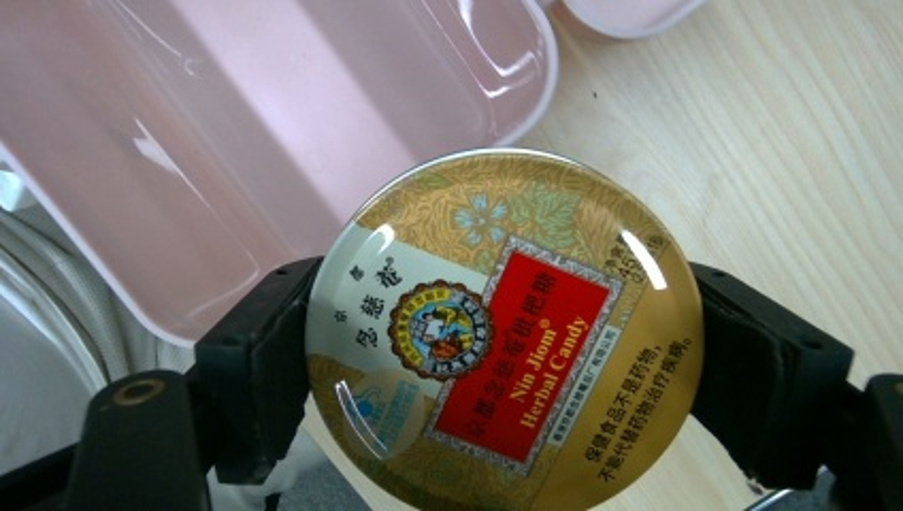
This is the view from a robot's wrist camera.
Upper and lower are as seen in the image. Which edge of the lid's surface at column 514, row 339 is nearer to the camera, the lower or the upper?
Upper.
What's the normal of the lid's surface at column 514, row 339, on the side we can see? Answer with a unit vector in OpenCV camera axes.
(-0.03, 0.16, -0.99)
